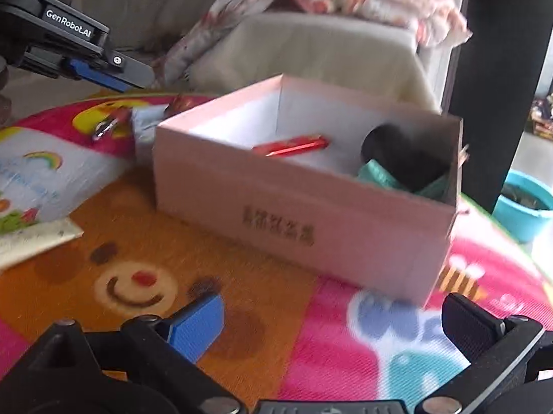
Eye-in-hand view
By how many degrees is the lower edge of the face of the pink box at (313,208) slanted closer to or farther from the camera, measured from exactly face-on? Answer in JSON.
{"direction": "farther", "degrees": 27}
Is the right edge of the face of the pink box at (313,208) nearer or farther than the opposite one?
nearer
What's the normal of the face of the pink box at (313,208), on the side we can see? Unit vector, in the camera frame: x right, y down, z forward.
[-0.42, 0.42, -0.80]
